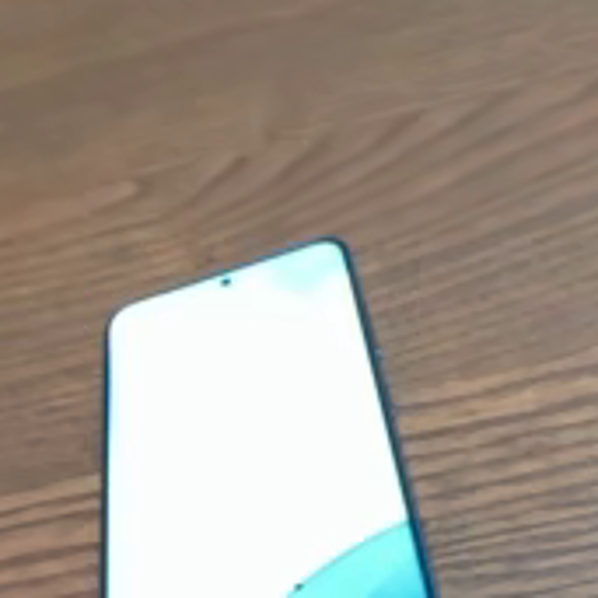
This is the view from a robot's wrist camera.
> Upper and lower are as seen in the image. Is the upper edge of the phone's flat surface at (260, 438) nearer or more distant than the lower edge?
more distant
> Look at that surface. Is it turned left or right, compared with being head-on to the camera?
left
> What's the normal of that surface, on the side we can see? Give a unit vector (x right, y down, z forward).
x=-0.29, y=-0.67, z=-0.69
